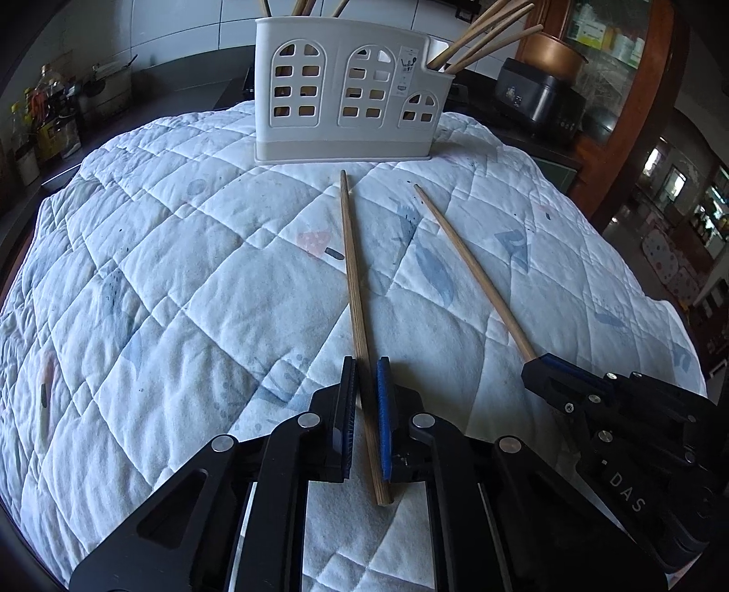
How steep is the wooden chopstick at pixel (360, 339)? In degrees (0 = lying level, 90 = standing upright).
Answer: 0°
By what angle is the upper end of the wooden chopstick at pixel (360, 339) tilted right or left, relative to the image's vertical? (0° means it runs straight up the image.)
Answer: 7° left
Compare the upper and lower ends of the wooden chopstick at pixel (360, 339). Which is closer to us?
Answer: the lower end
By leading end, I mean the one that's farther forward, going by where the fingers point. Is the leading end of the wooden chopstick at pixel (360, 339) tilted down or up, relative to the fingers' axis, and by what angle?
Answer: 38° up
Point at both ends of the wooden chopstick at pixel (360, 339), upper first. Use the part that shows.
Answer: (341, 170) and (381, 505)
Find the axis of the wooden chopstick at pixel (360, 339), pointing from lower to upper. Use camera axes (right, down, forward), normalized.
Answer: [-0.11, -0.80, 0.59]
